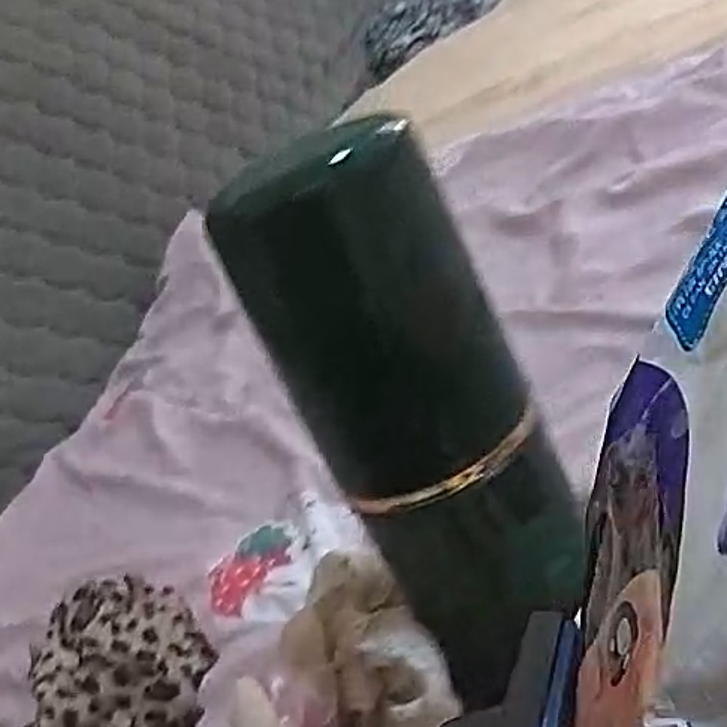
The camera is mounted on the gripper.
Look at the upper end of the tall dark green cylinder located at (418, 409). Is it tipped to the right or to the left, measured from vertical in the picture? To the left
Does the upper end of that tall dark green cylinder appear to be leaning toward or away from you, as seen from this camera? Toward me
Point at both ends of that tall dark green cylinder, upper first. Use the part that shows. (301, 139) and (549, 673)
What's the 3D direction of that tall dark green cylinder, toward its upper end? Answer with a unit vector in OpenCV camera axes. x=-0.41, y=-0.87, z=-0.28
